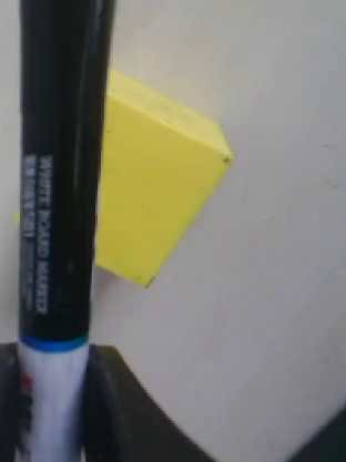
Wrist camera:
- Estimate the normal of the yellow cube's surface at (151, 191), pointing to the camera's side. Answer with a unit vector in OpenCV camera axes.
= [0.03, 0.35, -0.94]
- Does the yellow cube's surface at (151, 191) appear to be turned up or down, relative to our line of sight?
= down
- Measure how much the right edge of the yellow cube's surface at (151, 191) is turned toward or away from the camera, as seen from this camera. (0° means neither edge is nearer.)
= 0°
